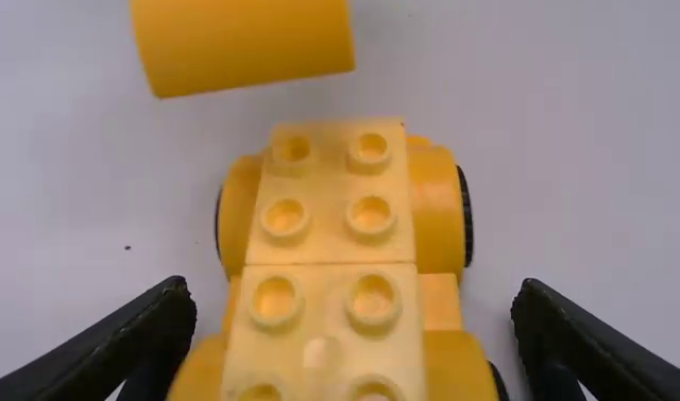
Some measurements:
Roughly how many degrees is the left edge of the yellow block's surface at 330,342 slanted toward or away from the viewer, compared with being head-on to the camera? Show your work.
Normal (right, down, forward): x=-0.06, y=-0.58, z=-0.81
Result: away by 5 degrees

